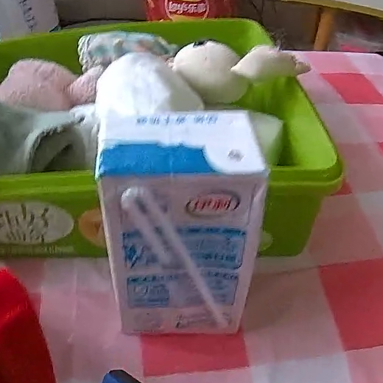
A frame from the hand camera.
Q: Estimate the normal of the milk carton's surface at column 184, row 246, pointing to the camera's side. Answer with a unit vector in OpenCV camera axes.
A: x=0.09, y=0.65, z=-0.76
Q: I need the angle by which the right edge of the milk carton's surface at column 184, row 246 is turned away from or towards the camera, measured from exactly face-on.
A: away from the camera by 5 degrees
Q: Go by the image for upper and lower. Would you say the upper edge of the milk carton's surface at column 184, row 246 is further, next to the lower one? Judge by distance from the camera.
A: no
